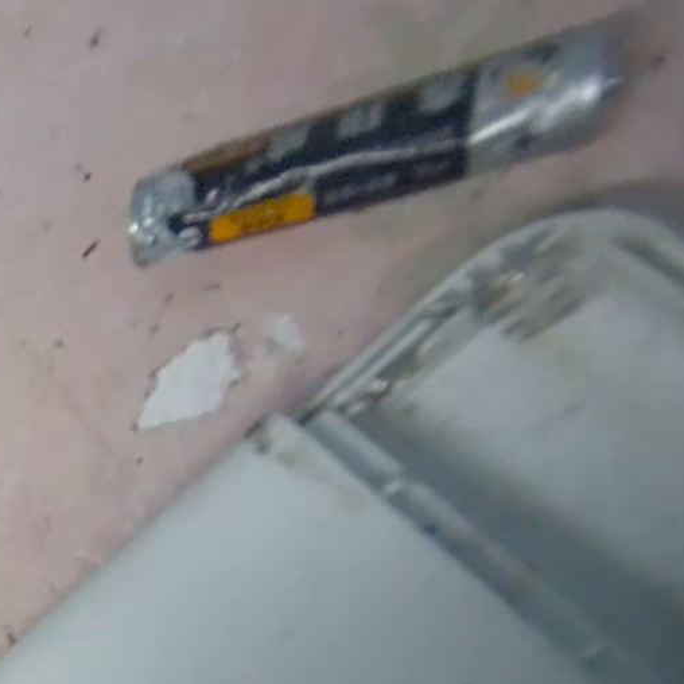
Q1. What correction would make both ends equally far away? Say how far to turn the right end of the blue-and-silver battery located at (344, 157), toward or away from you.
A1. Turn it 2° away from me.

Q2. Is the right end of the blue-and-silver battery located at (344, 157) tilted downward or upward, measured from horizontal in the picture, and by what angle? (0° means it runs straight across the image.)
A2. 17° up.

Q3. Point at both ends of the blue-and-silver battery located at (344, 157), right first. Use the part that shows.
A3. (623, 73) and (128, 223)

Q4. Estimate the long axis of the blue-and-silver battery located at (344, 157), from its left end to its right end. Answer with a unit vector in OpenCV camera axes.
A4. [1.00, -0.07, -0.03]

